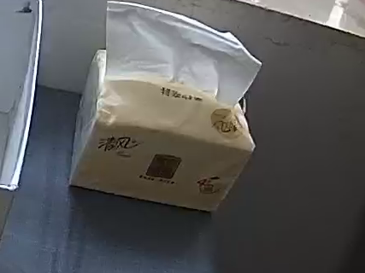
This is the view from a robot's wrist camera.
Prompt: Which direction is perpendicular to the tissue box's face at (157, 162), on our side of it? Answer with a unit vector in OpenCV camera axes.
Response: (0.13, 0.64, -0.75)

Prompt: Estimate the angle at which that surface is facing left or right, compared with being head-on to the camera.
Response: 6° right.

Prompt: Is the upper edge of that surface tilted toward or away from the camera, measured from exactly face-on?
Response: Toward the camera.

